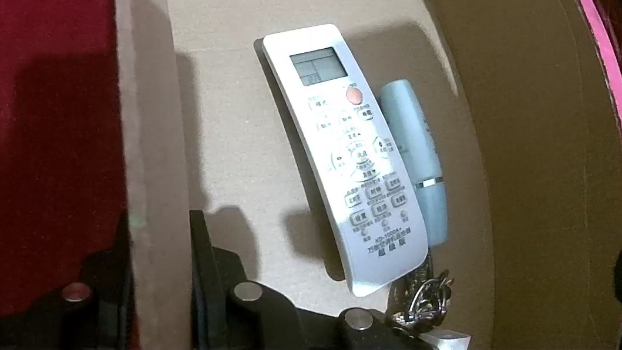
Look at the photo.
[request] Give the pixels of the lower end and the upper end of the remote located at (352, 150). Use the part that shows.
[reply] (395, 284) and (292, 22)
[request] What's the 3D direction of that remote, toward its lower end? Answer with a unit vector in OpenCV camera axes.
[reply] (0.35, 0.93, -0.14)
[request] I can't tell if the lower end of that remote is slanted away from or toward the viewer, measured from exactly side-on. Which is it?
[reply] toward the viewer
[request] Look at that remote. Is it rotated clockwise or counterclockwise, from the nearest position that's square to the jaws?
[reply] counterclockwise
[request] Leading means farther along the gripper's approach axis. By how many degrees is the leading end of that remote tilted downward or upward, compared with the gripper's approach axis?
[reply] upward by 51°
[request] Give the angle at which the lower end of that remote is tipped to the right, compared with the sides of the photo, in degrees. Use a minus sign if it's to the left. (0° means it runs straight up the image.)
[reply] 21
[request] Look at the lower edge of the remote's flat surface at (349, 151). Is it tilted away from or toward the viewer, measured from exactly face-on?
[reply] toward the viewer
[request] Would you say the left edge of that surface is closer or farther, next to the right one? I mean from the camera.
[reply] closer
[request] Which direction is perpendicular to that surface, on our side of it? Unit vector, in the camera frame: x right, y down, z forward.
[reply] (0.32, -0.26, -0.91)
